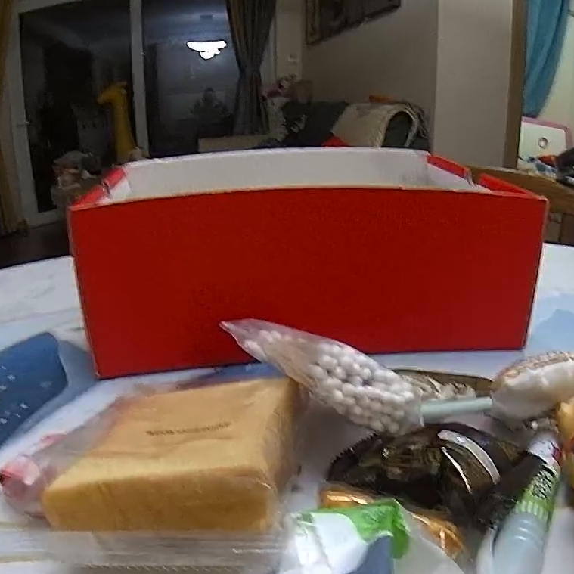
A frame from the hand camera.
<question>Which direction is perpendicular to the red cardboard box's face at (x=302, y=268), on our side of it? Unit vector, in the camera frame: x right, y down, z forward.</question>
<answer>x=0.13, y=0.37, z=-0.92</answer>
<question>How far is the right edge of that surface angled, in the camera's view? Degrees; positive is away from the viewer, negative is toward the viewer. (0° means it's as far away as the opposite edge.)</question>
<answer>9</answer>
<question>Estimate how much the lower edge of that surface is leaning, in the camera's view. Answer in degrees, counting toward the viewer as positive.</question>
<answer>-20</answer>
